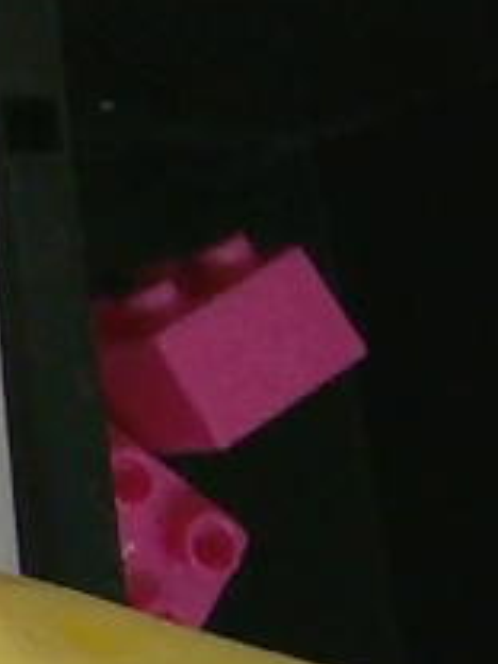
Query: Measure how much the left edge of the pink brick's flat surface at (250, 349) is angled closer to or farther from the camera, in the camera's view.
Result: 38° closer to the camera
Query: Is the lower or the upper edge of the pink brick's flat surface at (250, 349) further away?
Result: the upper edge
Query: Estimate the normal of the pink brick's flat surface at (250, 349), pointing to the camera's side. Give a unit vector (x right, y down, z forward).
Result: (0.61, -0.13, -0.78)
